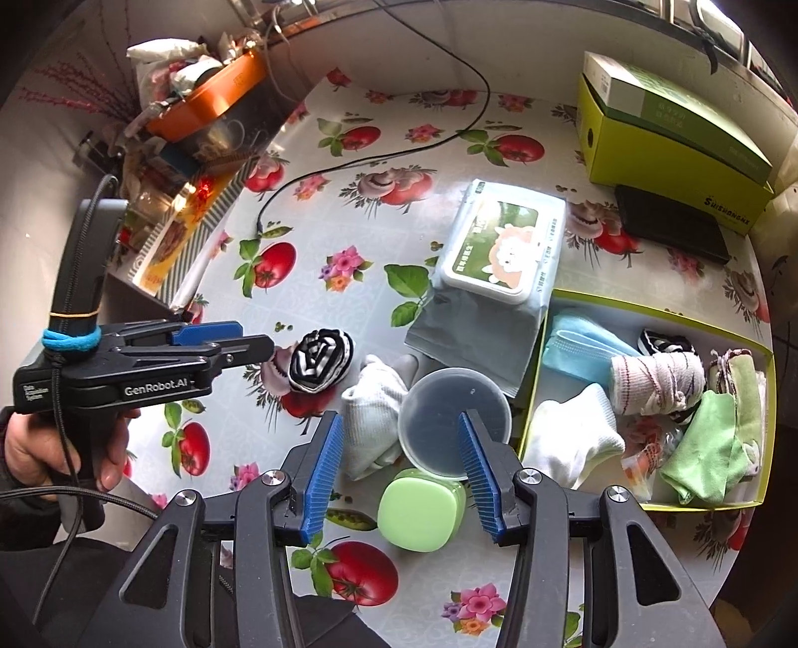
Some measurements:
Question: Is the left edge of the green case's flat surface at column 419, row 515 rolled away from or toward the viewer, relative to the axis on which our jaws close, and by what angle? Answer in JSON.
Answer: {"direction": "away", "degrees": 15}

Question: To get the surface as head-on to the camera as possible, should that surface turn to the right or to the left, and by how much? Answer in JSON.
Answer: {"turn": "right", "degrees": 11}

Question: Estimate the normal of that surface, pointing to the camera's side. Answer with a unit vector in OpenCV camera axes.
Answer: x=-0.25, y=-0.40, z=-0.88

